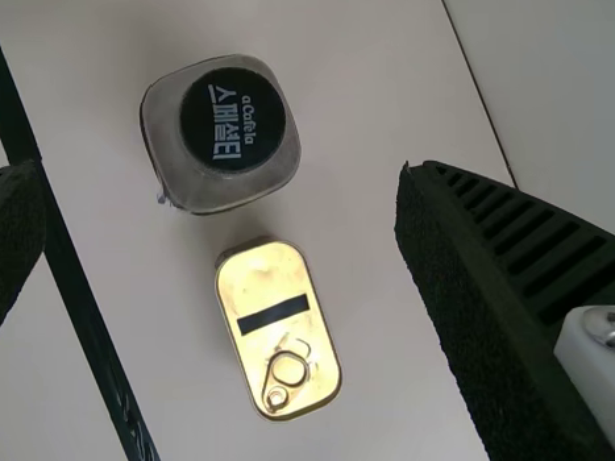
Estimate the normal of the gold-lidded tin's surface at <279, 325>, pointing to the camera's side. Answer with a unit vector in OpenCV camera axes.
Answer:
x=0.23, y=0.10, z=-0.97
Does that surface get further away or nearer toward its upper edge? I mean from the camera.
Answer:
nearer
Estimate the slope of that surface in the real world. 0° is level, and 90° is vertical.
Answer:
1°
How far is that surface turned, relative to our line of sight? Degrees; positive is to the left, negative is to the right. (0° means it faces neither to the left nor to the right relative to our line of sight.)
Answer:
-10
